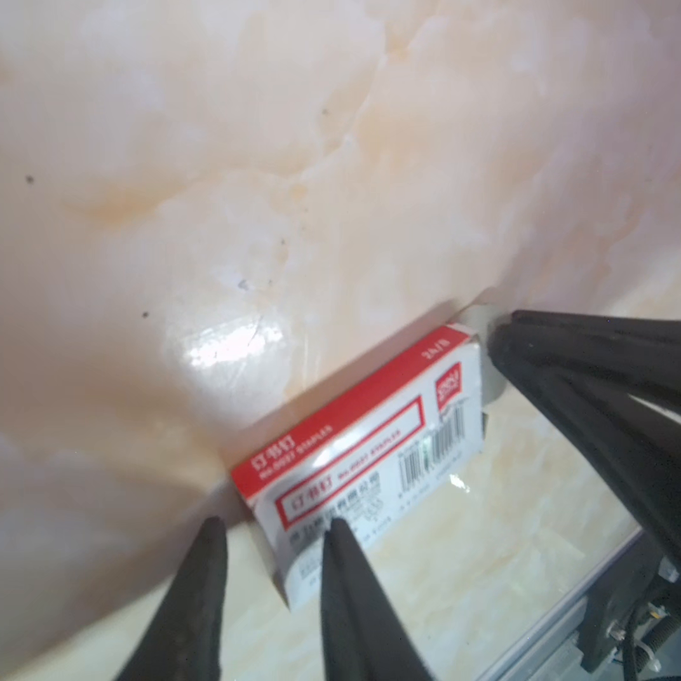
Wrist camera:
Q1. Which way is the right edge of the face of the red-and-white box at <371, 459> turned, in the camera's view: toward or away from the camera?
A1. Away from the camera.

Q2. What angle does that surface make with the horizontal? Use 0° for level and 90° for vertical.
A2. 3 degrees.

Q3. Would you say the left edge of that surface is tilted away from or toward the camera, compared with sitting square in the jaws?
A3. Toward the camera.

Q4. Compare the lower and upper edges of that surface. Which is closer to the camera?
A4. The upper edge.

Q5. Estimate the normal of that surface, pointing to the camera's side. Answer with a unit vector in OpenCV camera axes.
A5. x=0.60, y=0.31, z=-0.74

